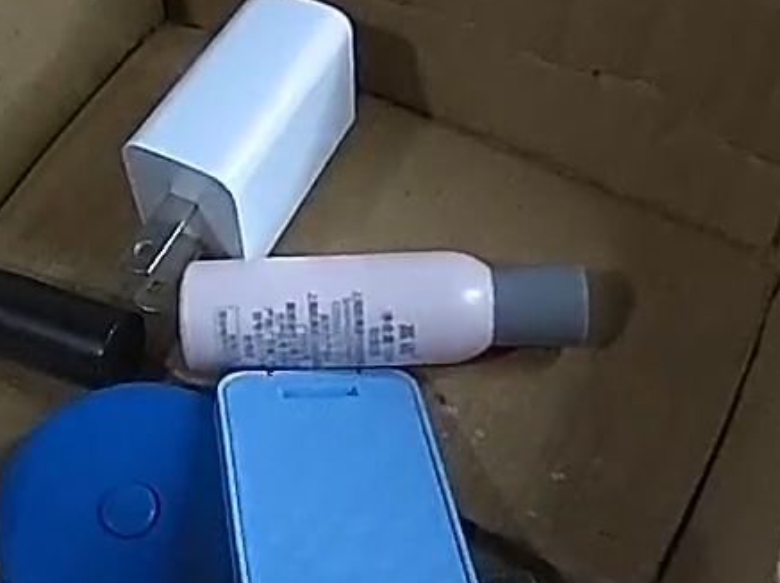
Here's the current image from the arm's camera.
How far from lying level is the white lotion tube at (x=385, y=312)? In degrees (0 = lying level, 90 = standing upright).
4°
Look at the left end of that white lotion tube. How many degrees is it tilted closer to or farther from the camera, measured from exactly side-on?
closer by 4°
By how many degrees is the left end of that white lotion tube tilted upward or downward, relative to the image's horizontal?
down by 1°
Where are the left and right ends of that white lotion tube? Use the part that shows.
(x=179, y=316) and (x=591, y=309)
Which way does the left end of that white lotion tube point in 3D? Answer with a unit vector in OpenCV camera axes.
(-1.00, 0.02, -0.07)
